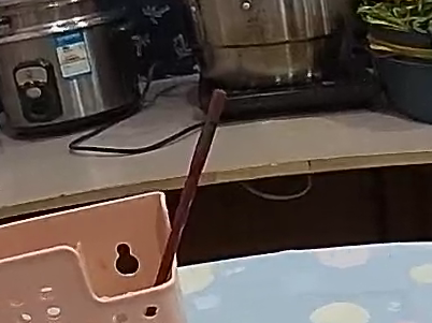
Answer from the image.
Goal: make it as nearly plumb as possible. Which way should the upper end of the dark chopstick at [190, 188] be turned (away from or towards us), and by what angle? turn it 16 deg towards us
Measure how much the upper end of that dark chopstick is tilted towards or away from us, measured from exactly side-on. 3 deg towards us
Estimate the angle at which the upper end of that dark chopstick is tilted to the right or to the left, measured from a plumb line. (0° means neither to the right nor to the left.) 29 deg to the right
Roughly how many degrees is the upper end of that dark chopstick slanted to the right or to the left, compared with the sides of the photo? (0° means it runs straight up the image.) 17 deg to the right
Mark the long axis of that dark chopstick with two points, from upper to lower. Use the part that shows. [221, 89] and [159, 287]
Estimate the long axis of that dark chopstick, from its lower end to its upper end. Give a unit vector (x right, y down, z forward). x=0.30, y=-0.95, z=0.01
